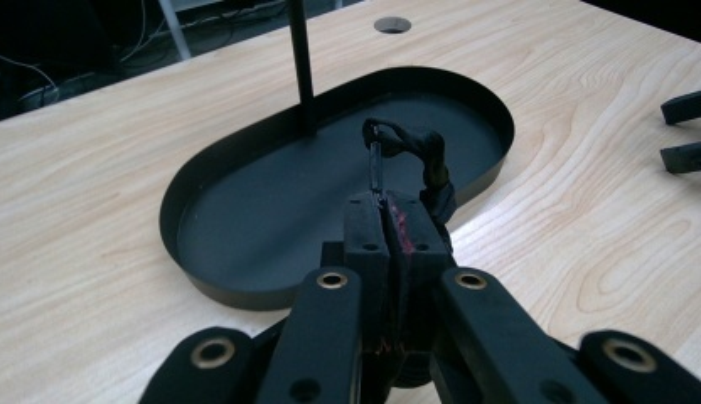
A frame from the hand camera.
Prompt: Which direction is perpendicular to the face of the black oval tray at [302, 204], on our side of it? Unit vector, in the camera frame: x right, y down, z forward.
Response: [-0.01, -0.62, -0.78]

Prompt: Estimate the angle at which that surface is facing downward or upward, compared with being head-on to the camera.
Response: up by 38°

